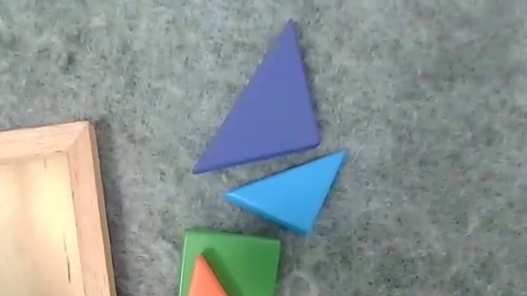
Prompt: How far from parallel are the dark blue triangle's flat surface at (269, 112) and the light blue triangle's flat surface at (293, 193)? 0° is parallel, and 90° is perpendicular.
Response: 1°

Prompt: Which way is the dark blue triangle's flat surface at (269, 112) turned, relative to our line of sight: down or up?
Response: up

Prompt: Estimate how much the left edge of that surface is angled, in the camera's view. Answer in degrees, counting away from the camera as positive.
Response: -7

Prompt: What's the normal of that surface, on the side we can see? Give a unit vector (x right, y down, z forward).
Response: (0.11, -0.22, -0.97)

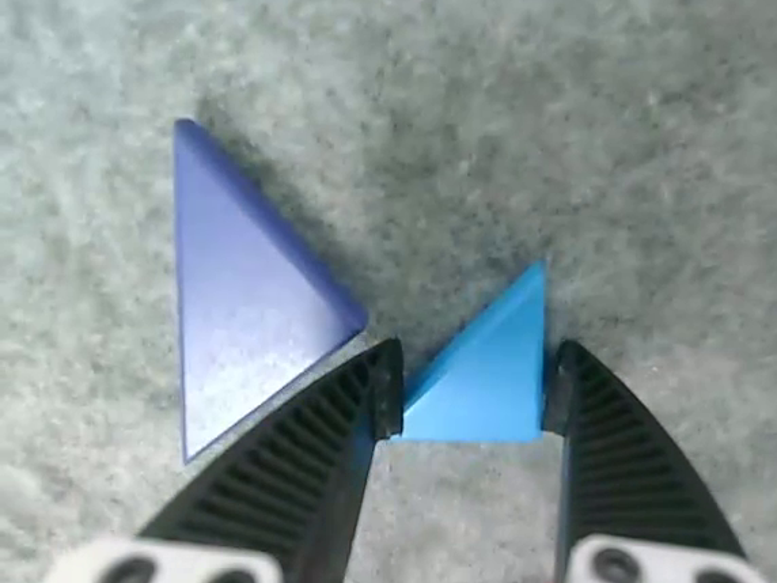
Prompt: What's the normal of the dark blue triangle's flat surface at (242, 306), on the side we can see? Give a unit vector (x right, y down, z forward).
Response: (-0.16, 0.37, -0.92)

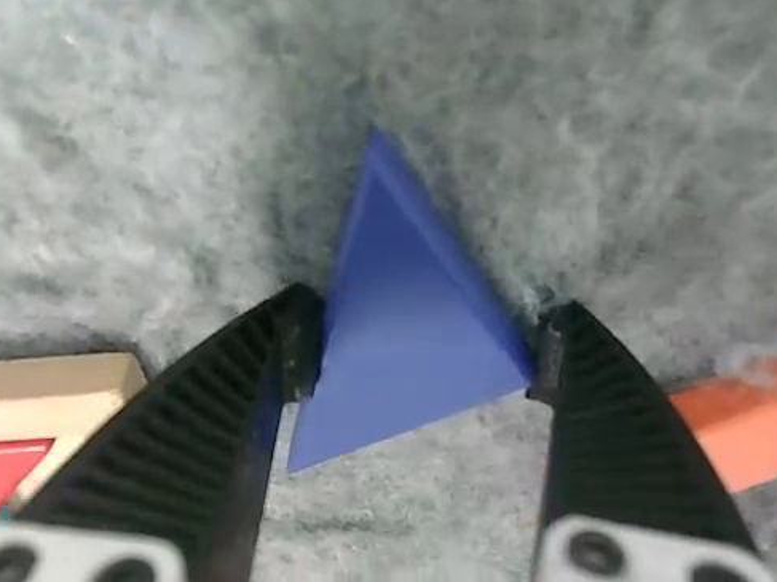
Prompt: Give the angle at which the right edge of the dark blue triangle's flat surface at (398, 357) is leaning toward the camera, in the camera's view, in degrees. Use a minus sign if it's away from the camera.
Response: 5

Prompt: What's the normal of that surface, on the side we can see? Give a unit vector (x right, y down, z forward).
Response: (-0.07, 0.65, -0.75)

